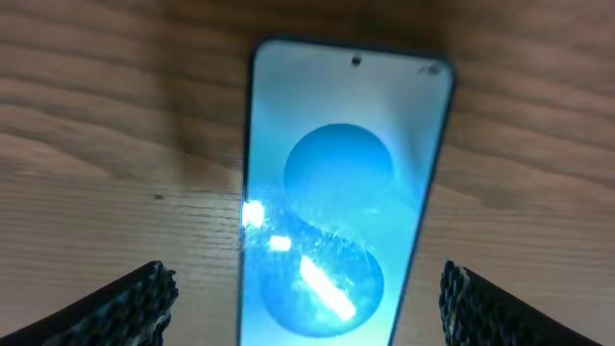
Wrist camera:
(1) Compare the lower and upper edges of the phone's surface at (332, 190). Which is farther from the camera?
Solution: lower
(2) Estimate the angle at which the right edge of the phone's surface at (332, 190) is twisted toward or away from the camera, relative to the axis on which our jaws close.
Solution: 2 degrees away
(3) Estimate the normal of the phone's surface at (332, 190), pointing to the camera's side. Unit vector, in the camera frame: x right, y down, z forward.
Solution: x=0.02, y=0.31, z=-0.95
